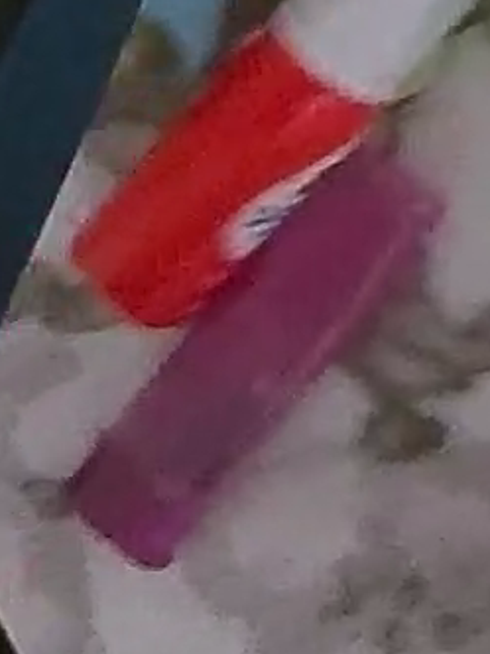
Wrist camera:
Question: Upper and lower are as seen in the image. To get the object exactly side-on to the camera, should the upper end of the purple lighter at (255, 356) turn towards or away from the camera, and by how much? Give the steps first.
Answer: Ends: upper (404, 167); lower (101, 538)
Axis, lower to upper (right, down, forward): [0.58, -0.76, -0.30]
Result: turn it away from the camera by 19 degrees

